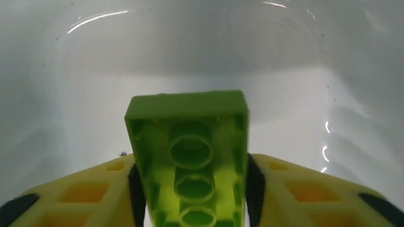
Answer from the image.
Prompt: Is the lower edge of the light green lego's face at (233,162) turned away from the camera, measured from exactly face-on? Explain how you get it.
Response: Normal (right, down, forward): x=0.03, y=0.56, z=-0.83
Result: Yes.

